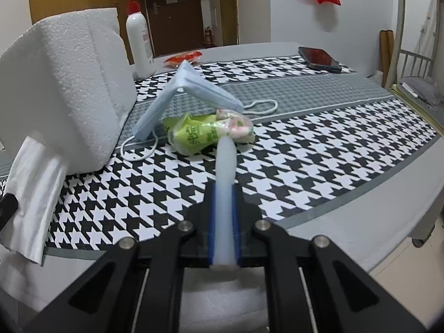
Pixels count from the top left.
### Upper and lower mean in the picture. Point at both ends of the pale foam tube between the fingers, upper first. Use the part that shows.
(x=226, y=136) and (x=222, y=266)

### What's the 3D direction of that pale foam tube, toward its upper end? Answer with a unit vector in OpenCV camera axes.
x=0.03, y=-0.66, z=0.75

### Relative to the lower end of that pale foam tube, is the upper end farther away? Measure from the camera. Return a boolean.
true

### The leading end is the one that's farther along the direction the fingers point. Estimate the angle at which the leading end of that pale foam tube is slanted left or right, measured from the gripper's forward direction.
2 degrees right

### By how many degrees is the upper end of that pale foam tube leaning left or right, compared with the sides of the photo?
2 degrees right

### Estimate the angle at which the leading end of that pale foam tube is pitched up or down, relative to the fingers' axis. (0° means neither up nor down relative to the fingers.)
18 degrees up

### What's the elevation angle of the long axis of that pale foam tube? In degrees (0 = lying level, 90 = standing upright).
8 degrees

